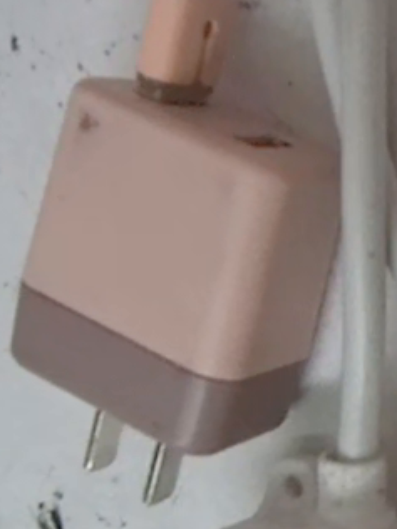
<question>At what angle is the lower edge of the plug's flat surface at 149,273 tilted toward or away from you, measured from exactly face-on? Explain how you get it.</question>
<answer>Normal (right, down, forward): x=-0.62, y=0.10, z=-0.78
Result: Away by 8 degrees.</answer>
